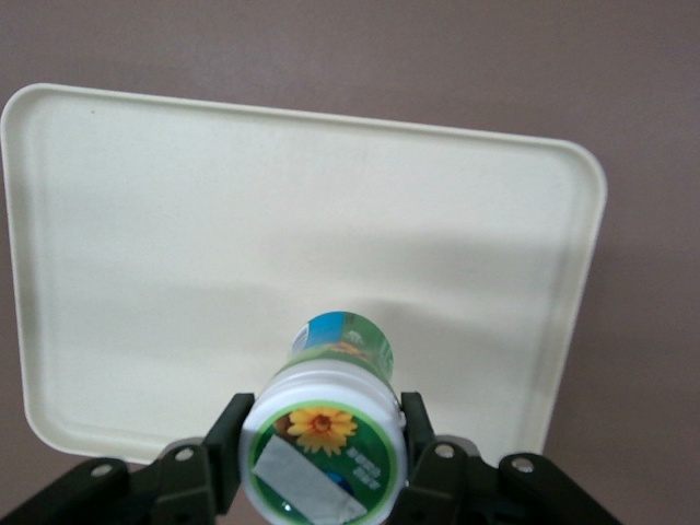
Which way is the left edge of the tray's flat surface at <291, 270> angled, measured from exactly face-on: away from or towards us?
away from us

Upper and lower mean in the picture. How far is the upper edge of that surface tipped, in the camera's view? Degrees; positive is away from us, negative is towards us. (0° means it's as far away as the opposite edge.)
-15

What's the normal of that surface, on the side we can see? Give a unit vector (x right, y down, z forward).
[-0.08, 0.23, -0.97]

